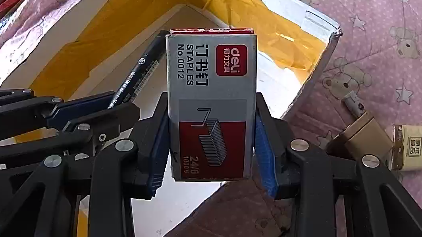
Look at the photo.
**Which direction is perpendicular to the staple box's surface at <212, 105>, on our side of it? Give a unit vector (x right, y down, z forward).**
(-0.04, 0.30, -0.95)

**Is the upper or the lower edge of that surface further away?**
The lower edge.

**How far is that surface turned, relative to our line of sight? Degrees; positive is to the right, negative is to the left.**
-2

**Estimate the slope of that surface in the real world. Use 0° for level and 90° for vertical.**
33 deg.

